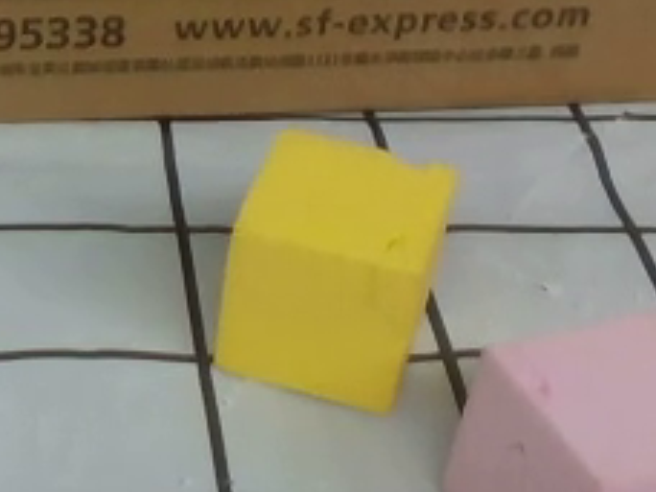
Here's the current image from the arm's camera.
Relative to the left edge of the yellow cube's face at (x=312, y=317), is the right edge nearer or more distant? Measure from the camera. nearer
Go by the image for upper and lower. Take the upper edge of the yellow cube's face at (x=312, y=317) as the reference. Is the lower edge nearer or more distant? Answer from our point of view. more distant
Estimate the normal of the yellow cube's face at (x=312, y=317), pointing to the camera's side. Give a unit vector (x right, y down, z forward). (-0.21, 0.59, -0.78)
